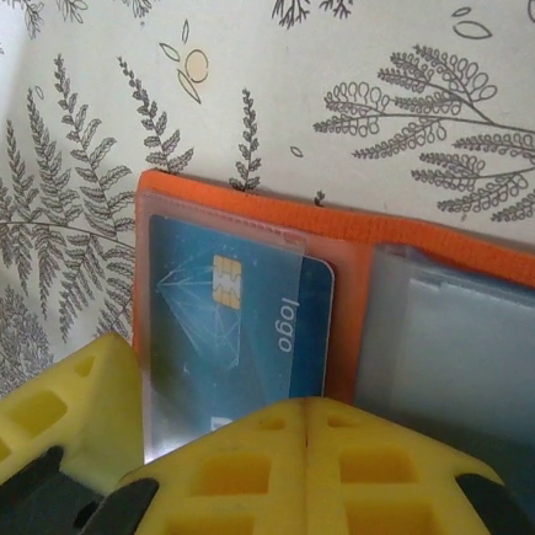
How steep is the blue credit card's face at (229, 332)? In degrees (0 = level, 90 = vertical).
4°
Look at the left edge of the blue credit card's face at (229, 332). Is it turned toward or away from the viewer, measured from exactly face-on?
away from the viewer
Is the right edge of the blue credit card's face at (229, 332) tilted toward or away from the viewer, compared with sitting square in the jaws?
toward the viewer
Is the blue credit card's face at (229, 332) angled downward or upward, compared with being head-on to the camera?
downward
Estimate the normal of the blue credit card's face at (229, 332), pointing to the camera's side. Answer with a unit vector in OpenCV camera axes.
x=-0.63, y=0.15, z=-0.76
